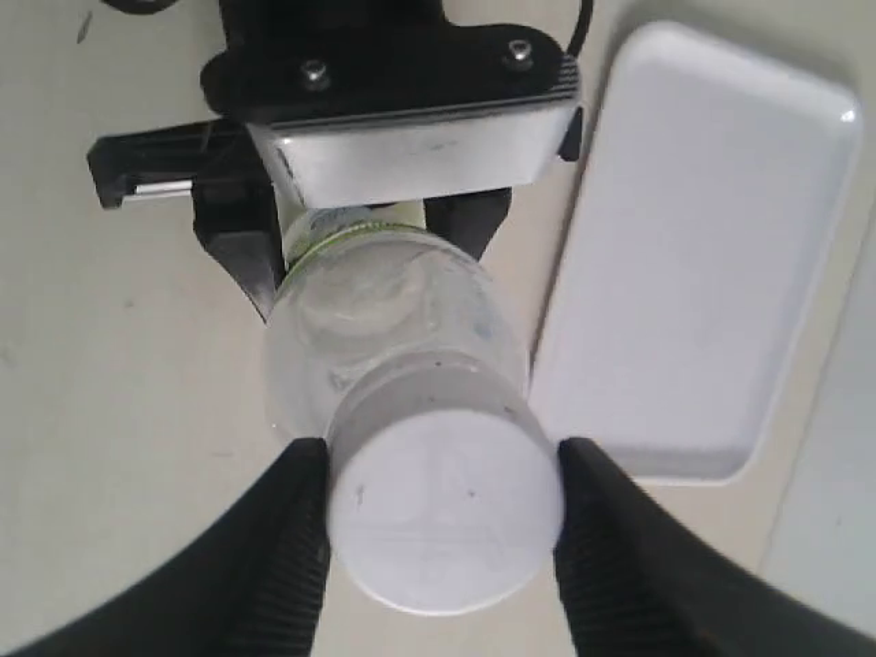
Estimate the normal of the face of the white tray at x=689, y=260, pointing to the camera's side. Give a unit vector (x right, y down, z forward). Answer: (0.38, 0.28, -0.88)
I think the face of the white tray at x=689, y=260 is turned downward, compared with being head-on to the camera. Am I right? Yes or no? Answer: Yes.
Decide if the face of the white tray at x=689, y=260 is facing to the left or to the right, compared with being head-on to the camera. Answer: To the right.
